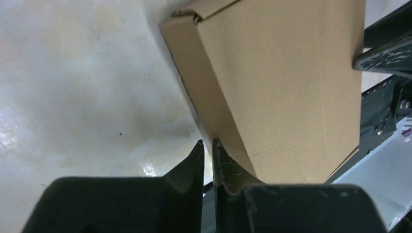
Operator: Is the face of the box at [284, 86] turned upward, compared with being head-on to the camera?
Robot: No.
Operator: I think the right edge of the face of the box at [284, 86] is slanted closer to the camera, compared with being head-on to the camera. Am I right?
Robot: No.
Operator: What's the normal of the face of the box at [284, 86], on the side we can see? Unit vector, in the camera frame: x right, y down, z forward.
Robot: x=0.49, y=0.31, z=-0.81
